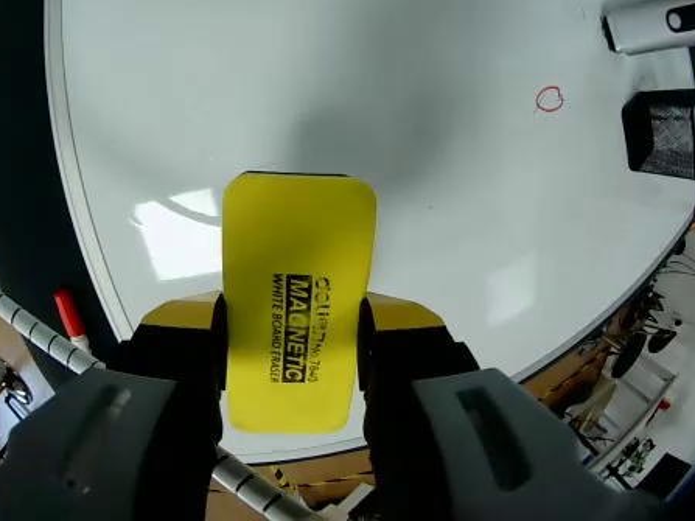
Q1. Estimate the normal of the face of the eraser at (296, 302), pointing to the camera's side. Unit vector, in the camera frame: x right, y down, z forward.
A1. [0.17, 0.27, -0.95]

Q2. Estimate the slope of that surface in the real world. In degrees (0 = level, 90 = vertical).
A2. 6 deg

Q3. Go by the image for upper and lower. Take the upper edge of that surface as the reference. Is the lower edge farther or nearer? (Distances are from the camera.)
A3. Farther

